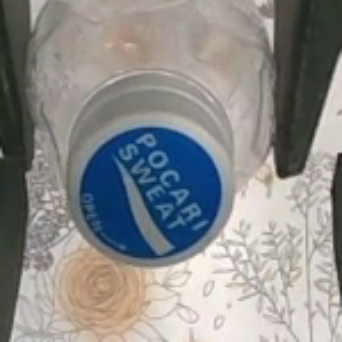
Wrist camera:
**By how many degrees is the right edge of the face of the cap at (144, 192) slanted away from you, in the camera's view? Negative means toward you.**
0

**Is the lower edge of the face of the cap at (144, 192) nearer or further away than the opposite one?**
further away

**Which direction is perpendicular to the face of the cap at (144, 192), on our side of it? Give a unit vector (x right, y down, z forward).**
(0.03, 0.36, -0.93)

